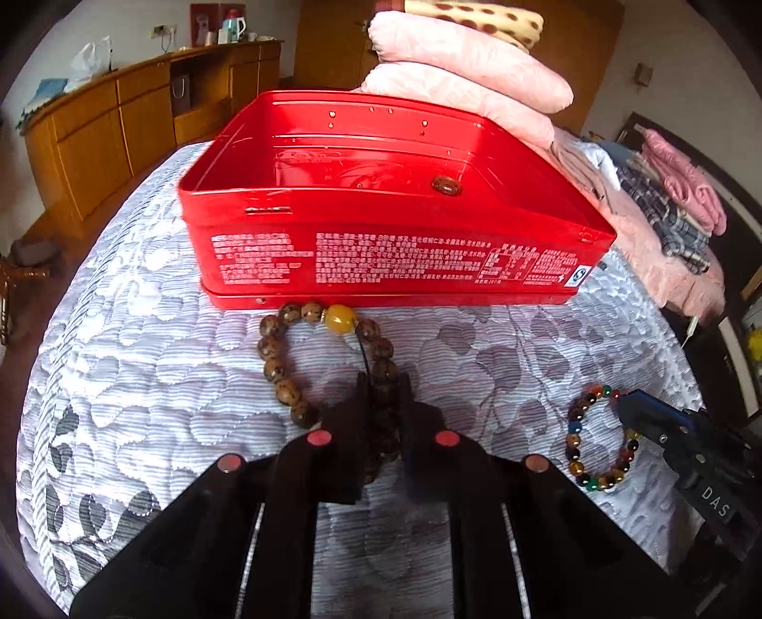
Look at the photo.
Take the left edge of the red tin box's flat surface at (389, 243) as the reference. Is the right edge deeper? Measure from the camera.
yes
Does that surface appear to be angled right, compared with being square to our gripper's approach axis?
yes
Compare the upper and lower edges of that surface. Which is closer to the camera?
the upper edge
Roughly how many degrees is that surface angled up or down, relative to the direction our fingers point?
38° down
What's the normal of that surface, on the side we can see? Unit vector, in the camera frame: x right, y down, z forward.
x=0.16, y=0.78, z=-0.60
